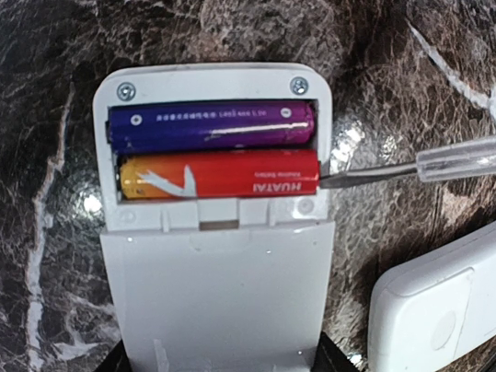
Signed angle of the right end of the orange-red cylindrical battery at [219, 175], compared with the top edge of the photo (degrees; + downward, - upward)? -2
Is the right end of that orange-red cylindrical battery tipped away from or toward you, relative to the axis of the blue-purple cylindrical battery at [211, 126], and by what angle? 3 degrees toward
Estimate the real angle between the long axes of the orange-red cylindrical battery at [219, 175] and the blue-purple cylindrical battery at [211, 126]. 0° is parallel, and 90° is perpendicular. 4 degrees
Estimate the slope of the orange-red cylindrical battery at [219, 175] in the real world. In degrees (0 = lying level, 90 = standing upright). 2 degrees
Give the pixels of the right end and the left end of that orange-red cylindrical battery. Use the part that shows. [319, 171] and [120, 178]
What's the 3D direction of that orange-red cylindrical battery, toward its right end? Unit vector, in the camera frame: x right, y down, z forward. [0.99, -0.04, 0.11]
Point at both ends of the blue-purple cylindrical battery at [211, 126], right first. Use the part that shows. [314, 122] and [108, 134]
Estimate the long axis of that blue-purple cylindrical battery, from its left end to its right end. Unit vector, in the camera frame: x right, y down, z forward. [0.98, -0.07, 0.17]
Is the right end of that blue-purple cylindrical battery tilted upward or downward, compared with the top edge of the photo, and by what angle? 3 degrees up
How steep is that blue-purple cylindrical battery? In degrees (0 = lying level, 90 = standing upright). 2 degrees
